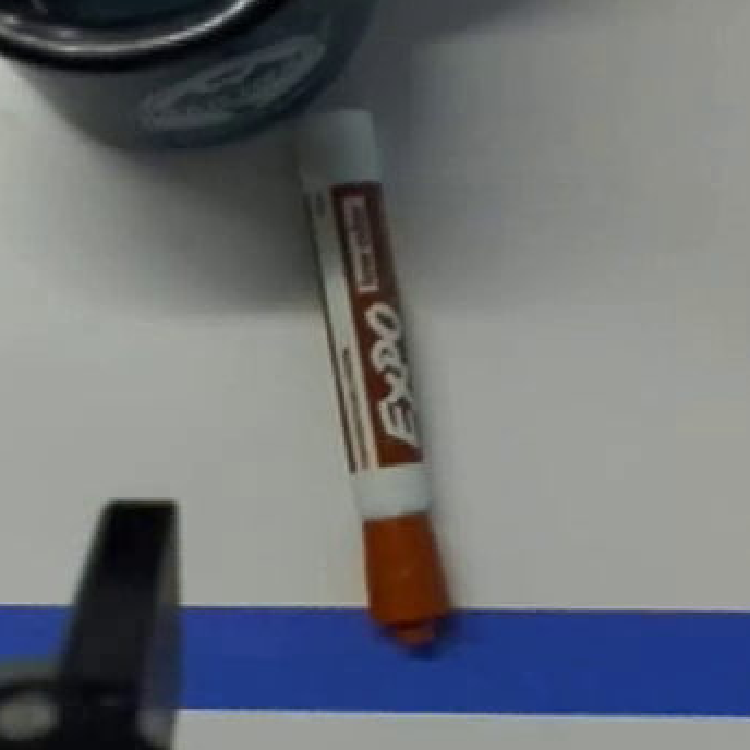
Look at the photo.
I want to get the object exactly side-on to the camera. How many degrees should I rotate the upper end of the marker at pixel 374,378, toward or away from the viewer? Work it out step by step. Ends: upper 335,108; lower 412,648
Axis, lower to upper (right, down, forward): x=-0.14, y=-0.98, z=0.13
Result: Turn it toward the viewer by 7°.
